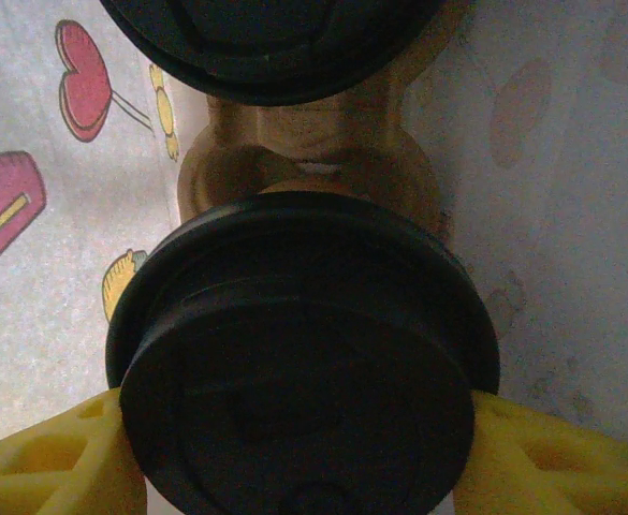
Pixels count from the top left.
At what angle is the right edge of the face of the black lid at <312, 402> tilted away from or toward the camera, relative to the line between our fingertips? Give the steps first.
Normal (right, down, forward): x=-0.01, y=0.40, z=-0.92
Line between the fingertips: x=1.00, y=-0.01, z=0.03
Result: 2° toward
